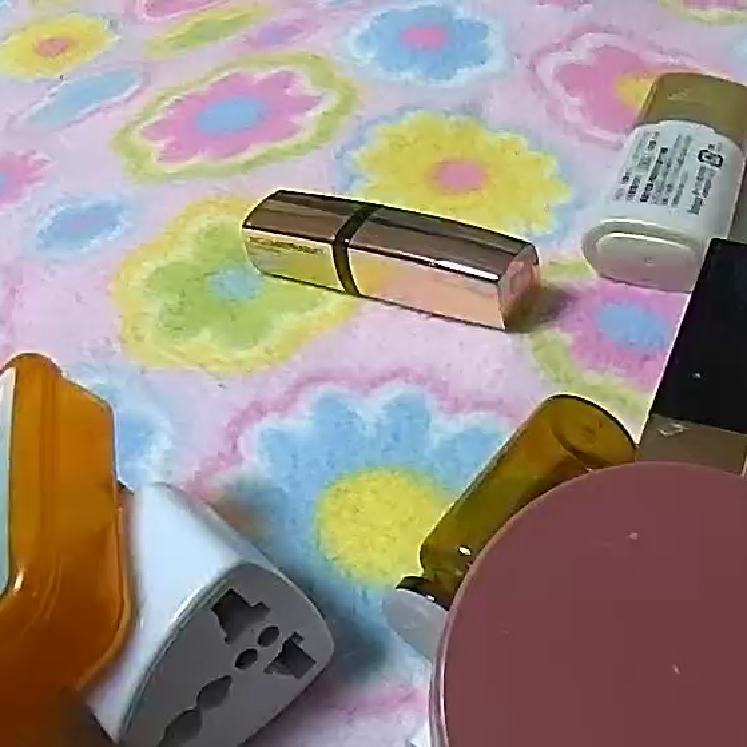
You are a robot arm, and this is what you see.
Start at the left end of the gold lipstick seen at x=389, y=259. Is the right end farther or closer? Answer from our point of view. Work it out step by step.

Ends: right x=535, y=303; left x=241, y=224
Axis, left to right (right, down, forward): (0.82, 0.30, -0.48)
Result: Closer.

